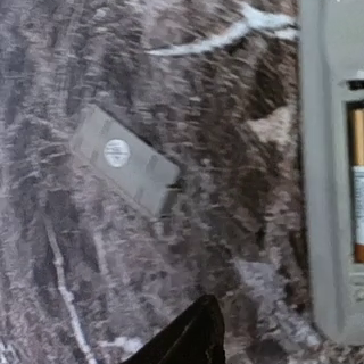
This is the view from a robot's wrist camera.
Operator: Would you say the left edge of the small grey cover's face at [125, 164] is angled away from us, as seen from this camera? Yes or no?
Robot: Yes.
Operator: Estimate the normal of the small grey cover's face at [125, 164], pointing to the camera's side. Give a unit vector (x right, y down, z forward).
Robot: x=-0.55, y=0.08, z=-0.83
